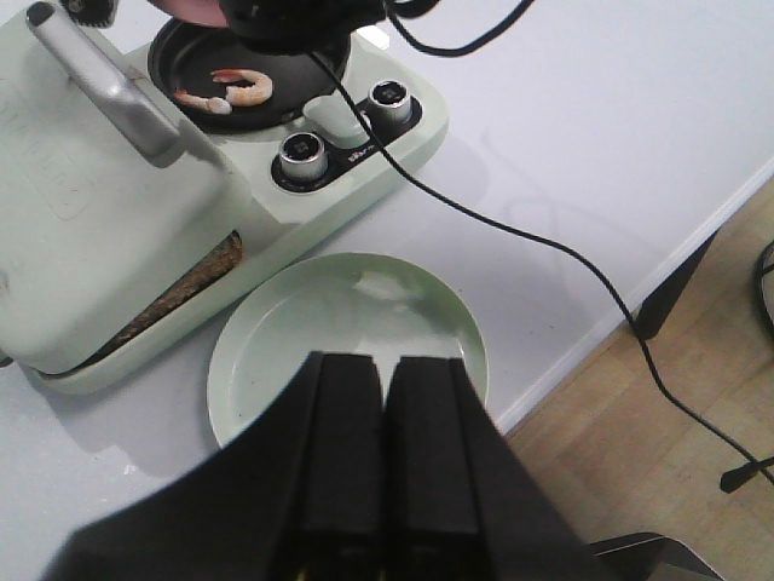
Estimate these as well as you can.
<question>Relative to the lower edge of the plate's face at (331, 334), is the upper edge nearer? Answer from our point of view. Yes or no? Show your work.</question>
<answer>Normal (right, down, forward): x=-0.02, y=-0.51, z=-0.86
Result: no</answer>
